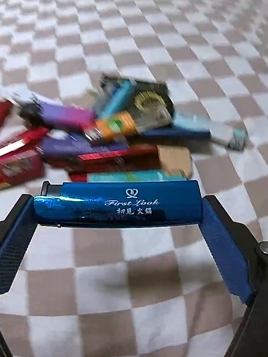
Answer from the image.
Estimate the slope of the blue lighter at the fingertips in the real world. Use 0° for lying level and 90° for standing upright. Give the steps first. Ends: right 201,202; left 33,203
Axis, left to right (right, down, forward): (1.00, -0.02, 0.05)
Up: (0.05, -0.43, -0.90)
Result: 1°
